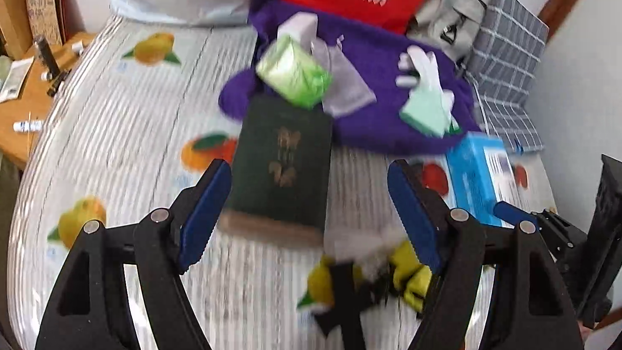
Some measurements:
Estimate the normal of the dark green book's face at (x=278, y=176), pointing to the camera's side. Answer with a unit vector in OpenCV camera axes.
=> [0.26, -0.36, -0.90]
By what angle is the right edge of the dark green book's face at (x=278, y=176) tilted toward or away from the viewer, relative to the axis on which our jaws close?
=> Away by 14 degrees
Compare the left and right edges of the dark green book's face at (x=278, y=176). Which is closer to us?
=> Left
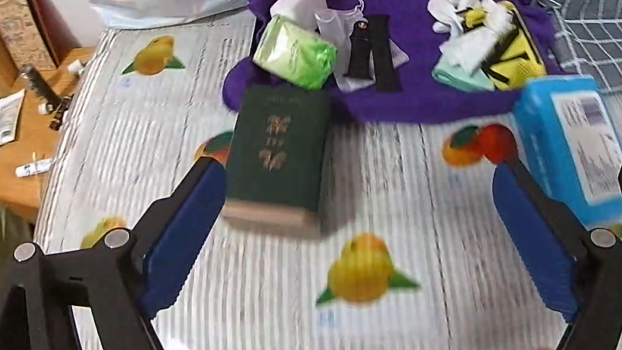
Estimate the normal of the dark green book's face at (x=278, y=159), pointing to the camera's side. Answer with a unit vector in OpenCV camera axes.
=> [-0.09, -0.38, -0.92]
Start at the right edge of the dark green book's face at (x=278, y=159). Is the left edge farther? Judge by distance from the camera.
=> Yes
